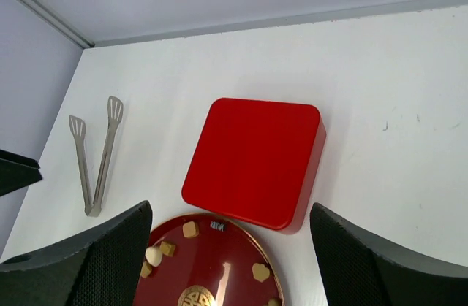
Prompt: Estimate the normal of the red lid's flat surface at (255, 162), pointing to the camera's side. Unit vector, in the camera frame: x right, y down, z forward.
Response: [-0.41, -0.34, -0.84]

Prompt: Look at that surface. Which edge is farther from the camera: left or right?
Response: The left edge

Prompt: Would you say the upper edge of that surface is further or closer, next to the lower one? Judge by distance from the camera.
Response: Further

